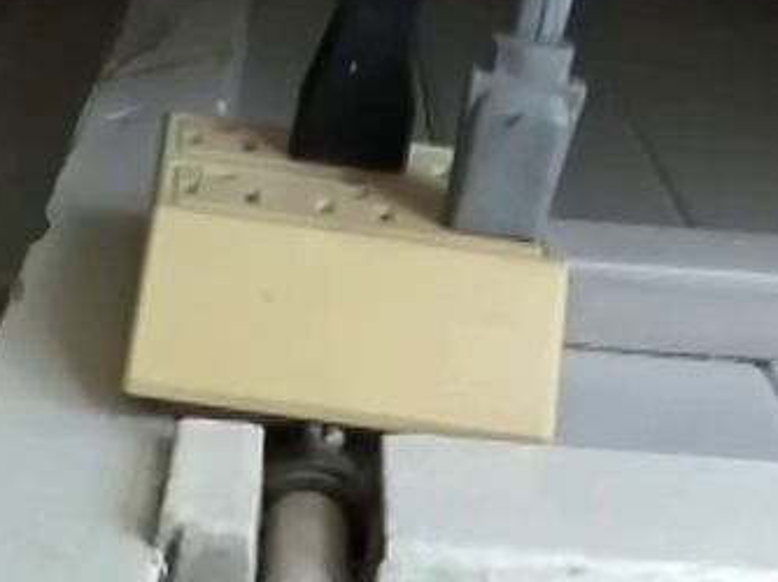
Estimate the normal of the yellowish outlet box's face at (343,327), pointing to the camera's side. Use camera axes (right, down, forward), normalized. x=0.20, y=-0.38, z=-0.90
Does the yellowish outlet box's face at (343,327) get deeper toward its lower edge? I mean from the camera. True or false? false
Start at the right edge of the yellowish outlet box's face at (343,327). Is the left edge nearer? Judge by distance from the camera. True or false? true
